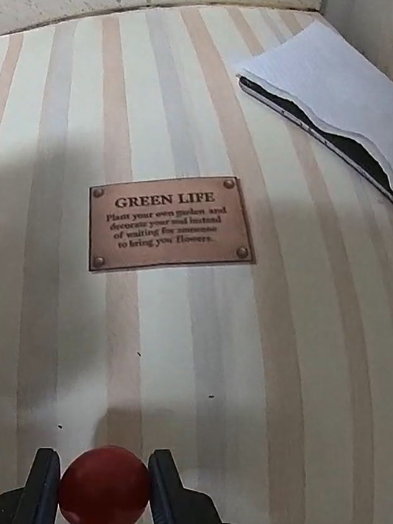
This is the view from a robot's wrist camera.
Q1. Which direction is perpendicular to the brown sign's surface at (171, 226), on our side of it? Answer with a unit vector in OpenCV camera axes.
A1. x=0.03, y=-0.45, z=-0.89

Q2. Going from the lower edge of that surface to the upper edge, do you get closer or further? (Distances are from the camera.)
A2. Further

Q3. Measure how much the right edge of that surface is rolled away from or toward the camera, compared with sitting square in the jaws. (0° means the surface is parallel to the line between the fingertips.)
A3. 11° toward

